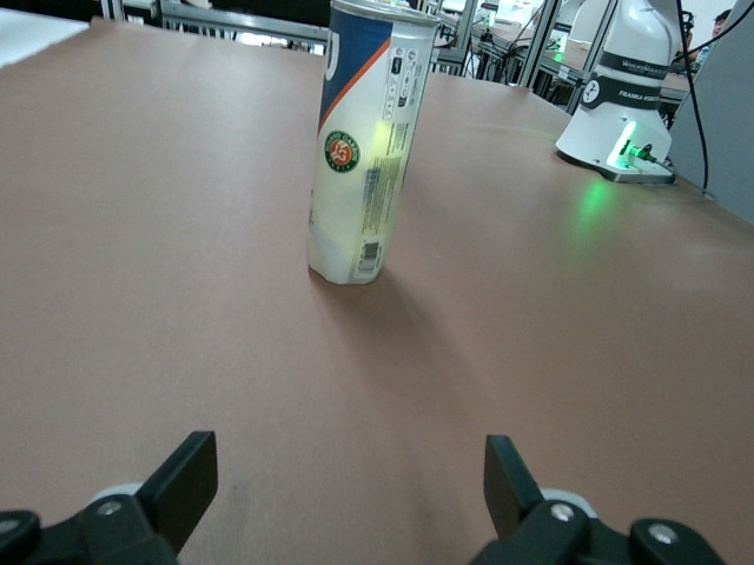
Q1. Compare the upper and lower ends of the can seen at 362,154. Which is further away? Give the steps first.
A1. Ends: upper 385,3; lower 343,284
Axis, lower to upper (right, down, forward): x=0.16, y=-0.81, z=-0.56
Result: lower

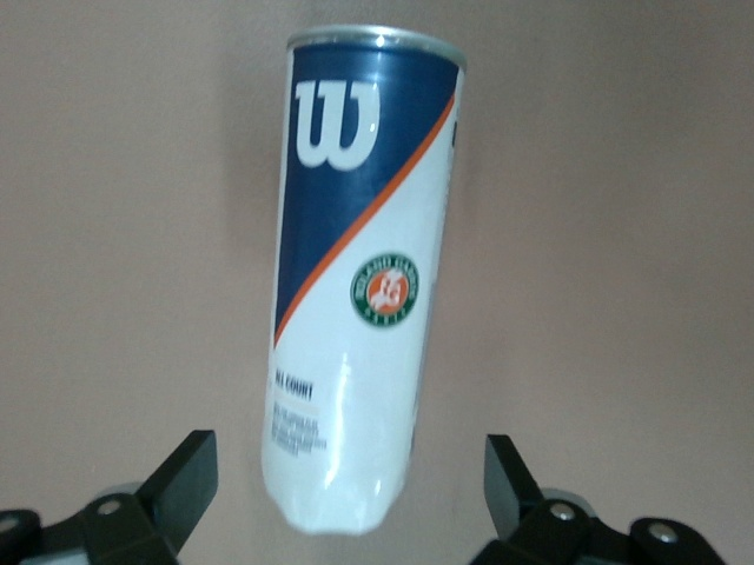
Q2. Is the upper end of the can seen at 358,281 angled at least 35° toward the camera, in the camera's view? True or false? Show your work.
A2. Ends: upper 387,27; lower 330,534
Axis, lower to upper (right, down, forward): x=0.12, y=-0.97, z=-0.20
Result: false

